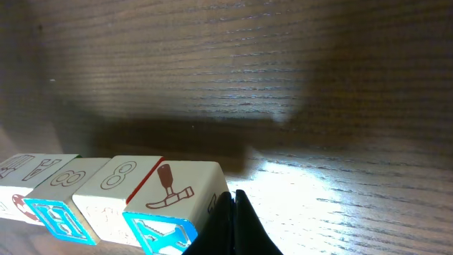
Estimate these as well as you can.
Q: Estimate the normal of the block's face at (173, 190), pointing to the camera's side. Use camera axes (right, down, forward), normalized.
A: x=-0.18, y=-0.86, z=-0.48
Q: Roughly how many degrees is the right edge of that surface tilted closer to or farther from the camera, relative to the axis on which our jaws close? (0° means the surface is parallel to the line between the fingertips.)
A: 10 degrees closer
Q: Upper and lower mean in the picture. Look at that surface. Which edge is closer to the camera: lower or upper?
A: lower
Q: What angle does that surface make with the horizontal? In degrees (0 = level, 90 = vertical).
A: 74 degrees
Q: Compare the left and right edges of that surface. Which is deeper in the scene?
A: left
